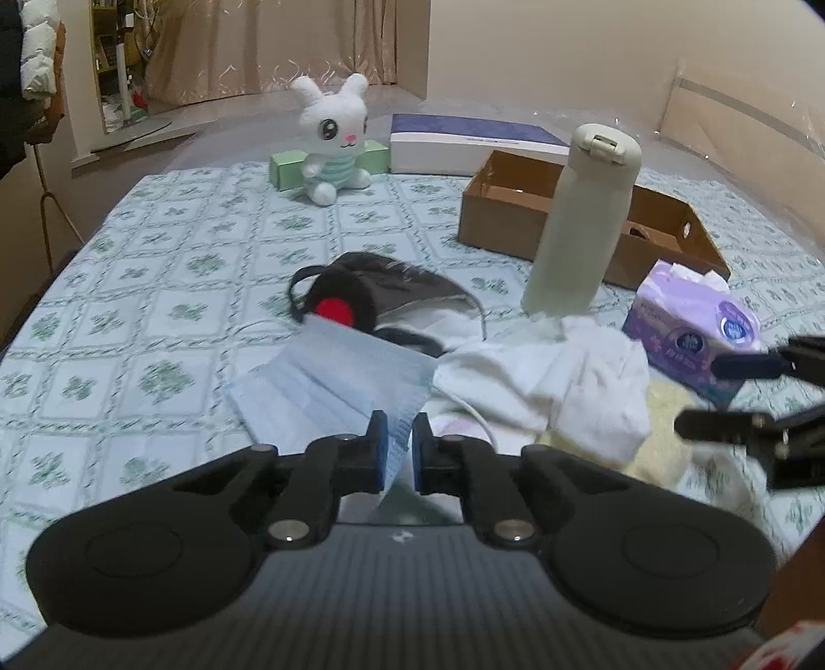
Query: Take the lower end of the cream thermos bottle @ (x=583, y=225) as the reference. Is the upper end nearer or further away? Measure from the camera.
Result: nearer
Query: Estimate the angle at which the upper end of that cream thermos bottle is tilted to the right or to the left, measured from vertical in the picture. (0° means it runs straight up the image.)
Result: 17° to the right
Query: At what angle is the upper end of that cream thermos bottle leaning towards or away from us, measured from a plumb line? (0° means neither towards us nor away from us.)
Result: 2° away from us
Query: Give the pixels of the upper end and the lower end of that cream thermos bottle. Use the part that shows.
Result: (x=609, y=127) and (x=550, y=322)
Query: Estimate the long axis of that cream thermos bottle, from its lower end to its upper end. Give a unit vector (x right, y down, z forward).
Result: x=0.08, y=-0.75, z=-0.66
